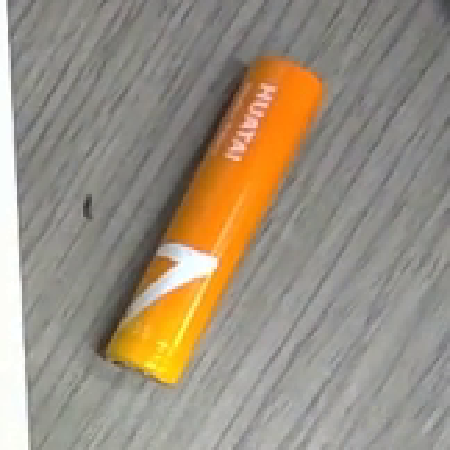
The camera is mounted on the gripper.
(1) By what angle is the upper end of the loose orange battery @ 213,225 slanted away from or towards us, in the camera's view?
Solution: 14° away
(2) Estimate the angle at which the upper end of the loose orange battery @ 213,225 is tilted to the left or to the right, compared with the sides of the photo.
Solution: 27° right
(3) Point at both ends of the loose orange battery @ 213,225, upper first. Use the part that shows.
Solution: 295,63 and 137,373
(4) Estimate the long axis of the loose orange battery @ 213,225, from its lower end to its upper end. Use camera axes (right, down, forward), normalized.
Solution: [0.42, -0.87, 0.25]
